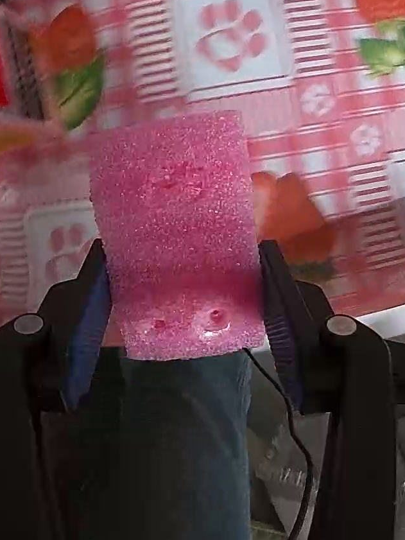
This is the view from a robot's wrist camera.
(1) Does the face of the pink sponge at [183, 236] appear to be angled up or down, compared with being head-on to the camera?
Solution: down
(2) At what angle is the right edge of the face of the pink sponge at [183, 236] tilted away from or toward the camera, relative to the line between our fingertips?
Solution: 4° toward
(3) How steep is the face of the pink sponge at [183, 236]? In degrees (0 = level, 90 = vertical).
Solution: 4°
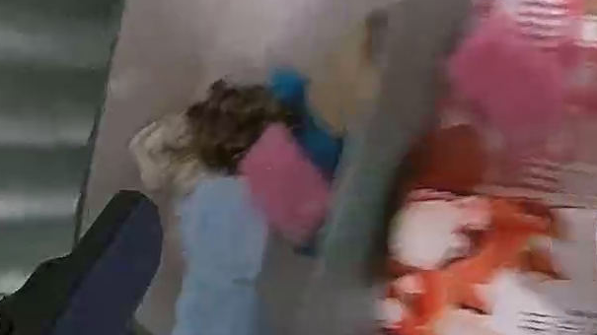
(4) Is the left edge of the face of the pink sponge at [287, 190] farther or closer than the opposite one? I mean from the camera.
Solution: farther
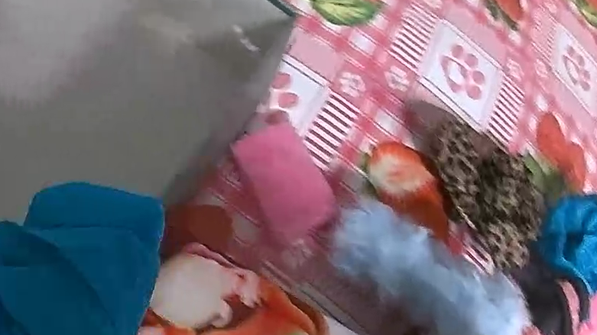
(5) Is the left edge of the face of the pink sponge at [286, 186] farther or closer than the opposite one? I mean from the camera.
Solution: closer
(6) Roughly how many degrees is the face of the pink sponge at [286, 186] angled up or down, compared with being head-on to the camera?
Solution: 16° up
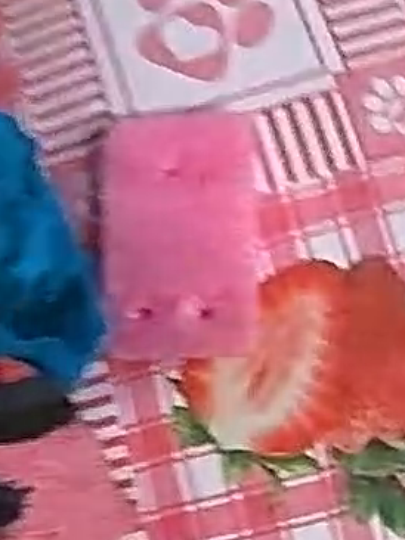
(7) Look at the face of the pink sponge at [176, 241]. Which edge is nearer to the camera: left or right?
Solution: right
